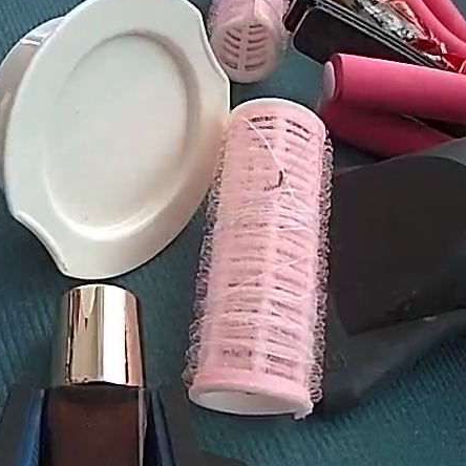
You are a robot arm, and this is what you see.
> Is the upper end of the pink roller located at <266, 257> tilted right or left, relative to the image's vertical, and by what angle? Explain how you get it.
Ends: upper <277, 99>; lower <248, 415>
Result: 5 degrees right
